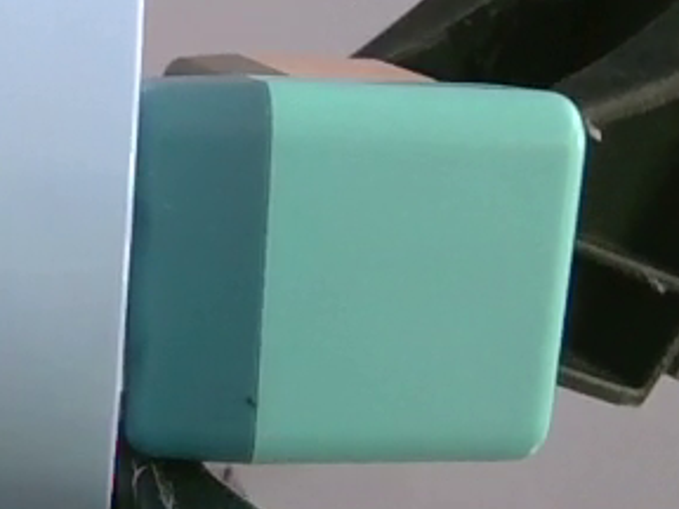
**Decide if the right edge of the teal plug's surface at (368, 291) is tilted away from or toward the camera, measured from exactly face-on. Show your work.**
Normal (right, down, forward): x=0.29, y=0.17, z=-0.94
Result: Away.

